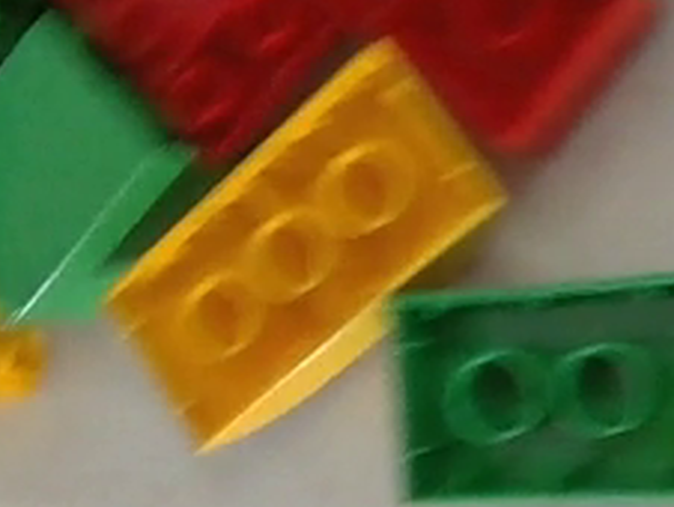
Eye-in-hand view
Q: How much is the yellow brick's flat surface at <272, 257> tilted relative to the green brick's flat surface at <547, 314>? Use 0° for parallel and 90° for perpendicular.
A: 1 degree
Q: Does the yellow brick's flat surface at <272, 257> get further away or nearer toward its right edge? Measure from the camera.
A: nearer
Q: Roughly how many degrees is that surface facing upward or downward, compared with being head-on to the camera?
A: 5 degrees up
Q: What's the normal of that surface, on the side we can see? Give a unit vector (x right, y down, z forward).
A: x=-0.47, y=-0.08, z=-0.88
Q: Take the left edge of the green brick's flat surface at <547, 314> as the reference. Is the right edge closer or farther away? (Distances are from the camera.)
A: closer
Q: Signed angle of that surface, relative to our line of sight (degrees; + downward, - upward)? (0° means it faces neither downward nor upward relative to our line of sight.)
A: -2
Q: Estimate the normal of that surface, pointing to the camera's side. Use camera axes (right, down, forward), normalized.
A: x=-0.48, y=-0.08, z=-0.87
